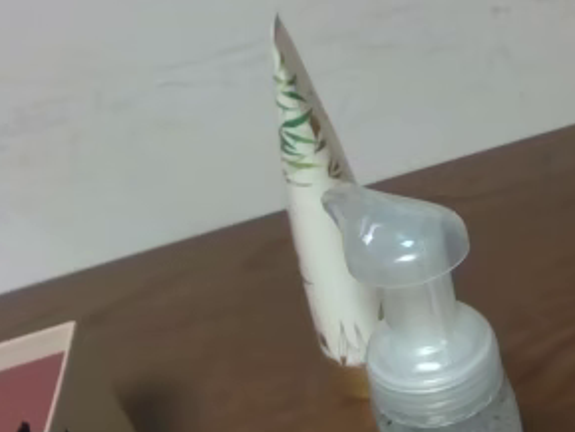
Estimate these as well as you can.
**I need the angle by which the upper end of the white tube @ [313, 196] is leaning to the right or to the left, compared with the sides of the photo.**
11° left.

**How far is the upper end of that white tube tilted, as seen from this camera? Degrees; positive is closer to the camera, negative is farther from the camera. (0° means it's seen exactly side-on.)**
19

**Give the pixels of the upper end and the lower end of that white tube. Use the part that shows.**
[278, 16] and [347, 366]

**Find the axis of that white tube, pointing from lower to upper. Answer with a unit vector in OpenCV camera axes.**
x=-0.20, y=-0.93, z=-0.32

